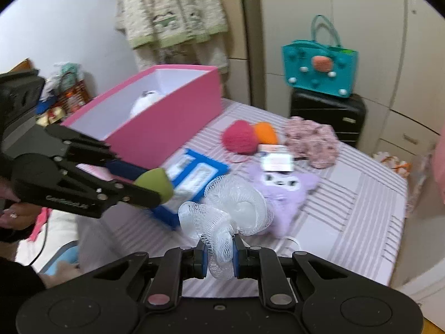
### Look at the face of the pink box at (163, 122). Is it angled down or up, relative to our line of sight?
down

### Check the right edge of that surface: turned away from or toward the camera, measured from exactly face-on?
away from the camera

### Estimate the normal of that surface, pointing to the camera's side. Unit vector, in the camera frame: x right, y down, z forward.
(0.82, 0.34, -0.45)

